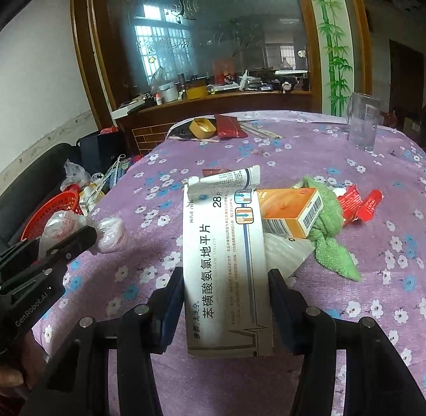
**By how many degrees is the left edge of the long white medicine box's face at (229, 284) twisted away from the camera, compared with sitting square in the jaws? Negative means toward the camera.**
0

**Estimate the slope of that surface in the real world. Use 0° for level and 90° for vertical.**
26°

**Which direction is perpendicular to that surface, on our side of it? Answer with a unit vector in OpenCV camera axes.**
(-0.05, -0.44, -0.90)

